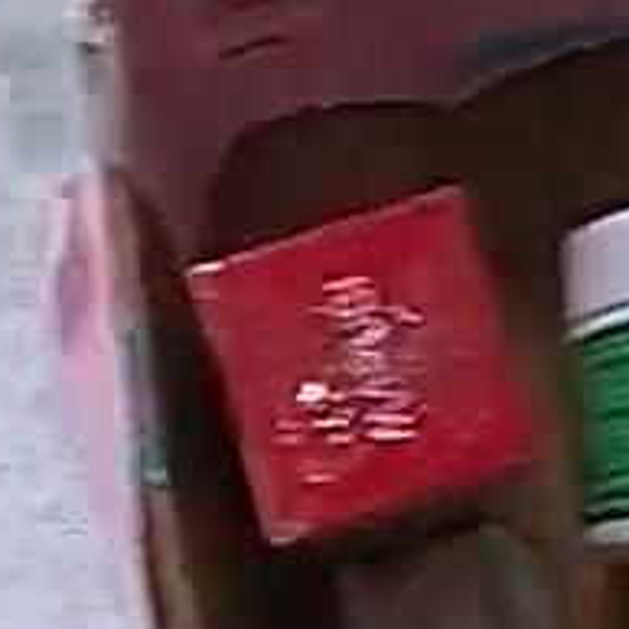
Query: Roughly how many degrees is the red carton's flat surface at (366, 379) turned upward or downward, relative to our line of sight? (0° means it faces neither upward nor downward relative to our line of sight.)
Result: up by 10 degrees
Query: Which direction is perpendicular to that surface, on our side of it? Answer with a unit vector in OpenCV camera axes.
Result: [0.04, -0.21, -0.98]
